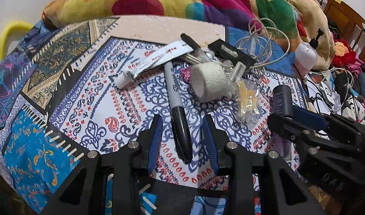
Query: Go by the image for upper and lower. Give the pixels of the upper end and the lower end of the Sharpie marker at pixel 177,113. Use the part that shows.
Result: 167,61 and 187,164
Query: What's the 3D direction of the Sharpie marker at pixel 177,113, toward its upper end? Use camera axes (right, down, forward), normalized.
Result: (-0.19, -0.89, 0.42)
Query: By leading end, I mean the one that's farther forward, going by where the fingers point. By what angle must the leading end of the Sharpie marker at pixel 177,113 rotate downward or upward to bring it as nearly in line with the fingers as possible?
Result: Turn it downward by 39°
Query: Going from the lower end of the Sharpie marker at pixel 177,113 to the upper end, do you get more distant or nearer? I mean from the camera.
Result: More distant
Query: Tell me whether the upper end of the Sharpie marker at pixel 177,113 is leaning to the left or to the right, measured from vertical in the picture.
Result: To the left
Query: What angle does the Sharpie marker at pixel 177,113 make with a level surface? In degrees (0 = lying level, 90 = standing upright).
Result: 2°
